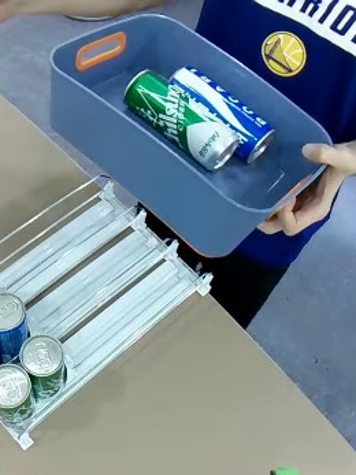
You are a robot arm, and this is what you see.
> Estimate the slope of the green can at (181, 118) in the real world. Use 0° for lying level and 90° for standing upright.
2 degrees
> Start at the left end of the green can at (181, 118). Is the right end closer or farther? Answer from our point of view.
Closer
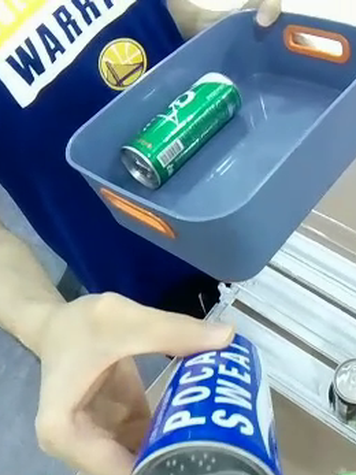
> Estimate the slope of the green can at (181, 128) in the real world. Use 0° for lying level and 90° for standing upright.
2 degrees
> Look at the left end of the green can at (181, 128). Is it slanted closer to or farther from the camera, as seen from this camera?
Closer
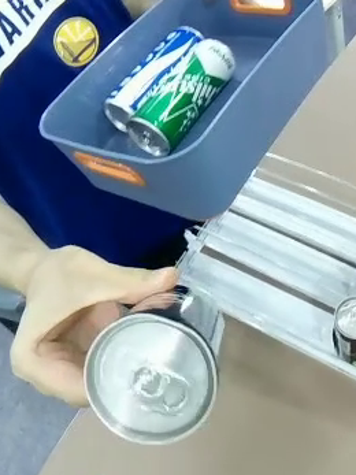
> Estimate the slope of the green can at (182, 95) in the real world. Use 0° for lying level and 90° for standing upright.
4 degrees
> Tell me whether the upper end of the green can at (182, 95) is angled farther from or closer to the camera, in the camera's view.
Farther
